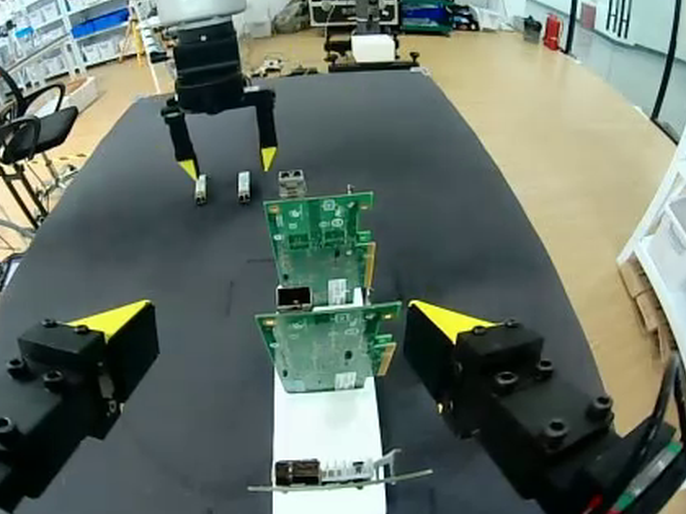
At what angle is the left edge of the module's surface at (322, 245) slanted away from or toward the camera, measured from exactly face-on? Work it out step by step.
Normal (right, down, forward): x=0.11, y=0.76, z=-0.64
Result: Toward the camera by 6°.
